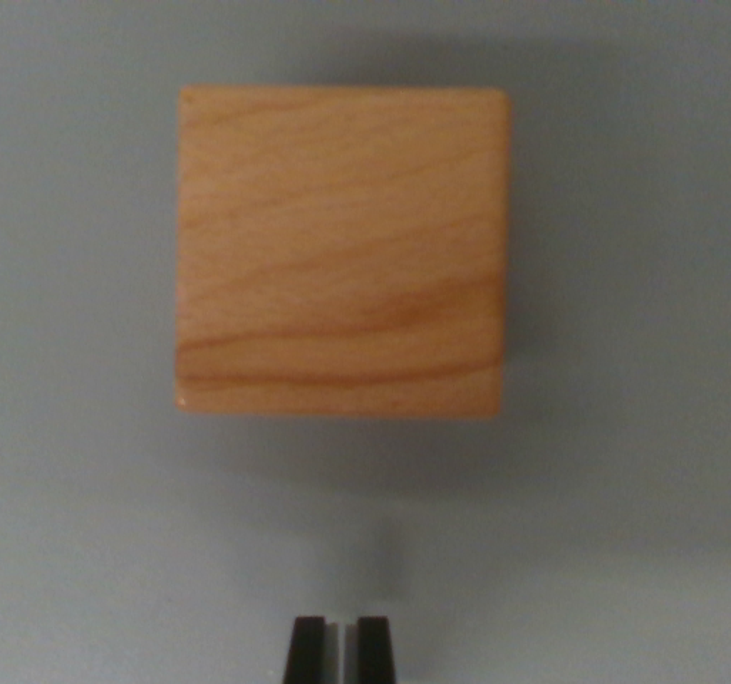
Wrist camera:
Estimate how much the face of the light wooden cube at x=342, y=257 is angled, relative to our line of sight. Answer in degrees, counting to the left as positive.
0
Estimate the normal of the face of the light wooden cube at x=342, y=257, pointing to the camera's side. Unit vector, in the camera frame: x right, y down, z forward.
[0.03, 0.06, -1.00]
